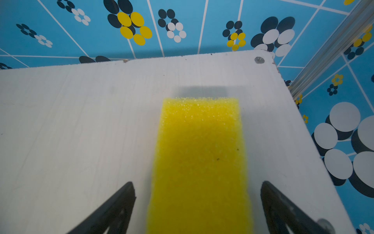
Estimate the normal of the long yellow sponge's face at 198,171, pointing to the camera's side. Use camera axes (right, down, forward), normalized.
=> x=-0.10, y=-0.45, z=-0.89
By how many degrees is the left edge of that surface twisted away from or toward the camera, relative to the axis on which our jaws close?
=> away from the camera by 2°
